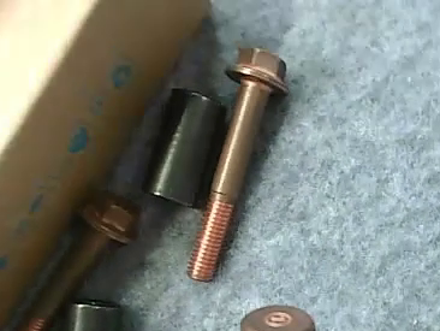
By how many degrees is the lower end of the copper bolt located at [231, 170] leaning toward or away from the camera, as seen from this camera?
2 deg toward
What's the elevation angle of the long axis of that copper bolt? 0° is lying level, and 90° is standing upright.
5 deg
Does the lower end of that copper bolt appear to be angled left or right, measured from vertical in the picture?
left
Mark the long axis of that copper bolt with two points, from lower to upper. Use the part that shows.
[199, 281] and [265, 50]
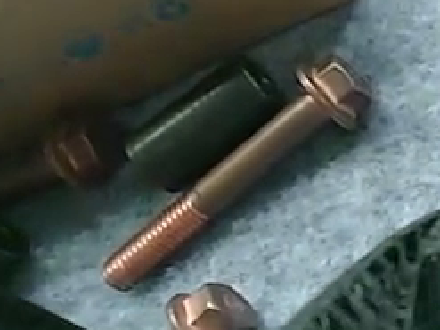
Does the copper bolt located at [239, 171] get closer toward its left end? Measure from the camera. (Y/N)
N
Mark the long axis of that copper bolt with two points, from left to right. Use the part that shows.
[108, 283] and [354, 72]
